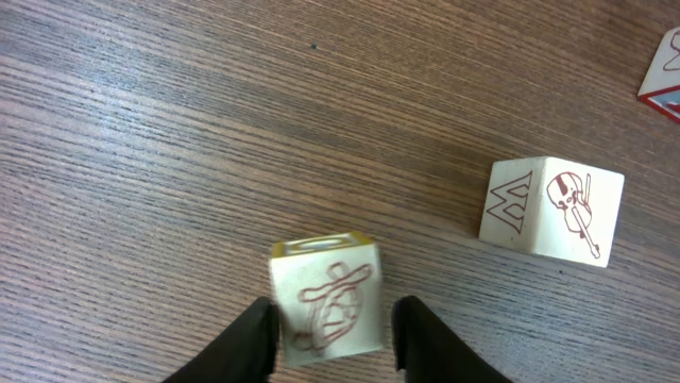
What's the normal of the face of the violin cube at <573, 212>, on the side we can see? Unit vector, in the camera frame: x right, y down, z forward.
[0.13, 0.01, -0.99]
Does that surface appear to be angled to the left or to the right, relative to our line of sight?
right
